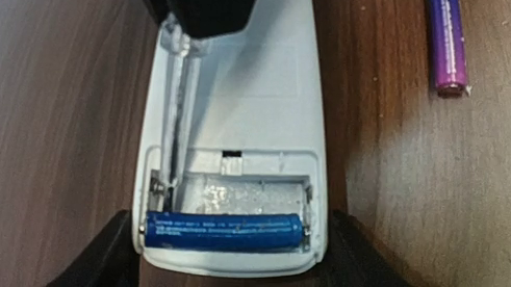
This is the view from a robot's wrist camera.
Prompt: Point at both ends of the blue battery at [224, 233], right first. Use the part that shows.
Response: [303, 233] and [145, 228]

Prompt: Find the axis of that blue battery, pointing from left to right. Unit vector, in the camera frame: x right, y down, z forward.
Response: [0.99, 0.03, 0.14]

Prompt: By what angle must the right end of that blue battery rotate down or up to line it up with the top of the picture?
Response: Turn it up by 2°

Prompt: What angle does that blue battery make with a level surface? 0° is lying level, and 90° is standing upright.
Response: 37°

